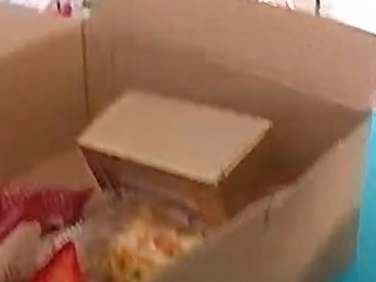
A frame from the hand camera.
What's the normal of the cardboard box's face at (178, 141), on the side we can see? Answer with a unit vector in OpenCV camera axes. [-0.31, -0.75, -0.59]
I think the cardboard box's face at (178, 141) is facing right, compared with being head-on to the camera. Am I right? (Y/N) N
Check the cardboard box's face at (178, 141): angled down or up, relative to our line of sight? up
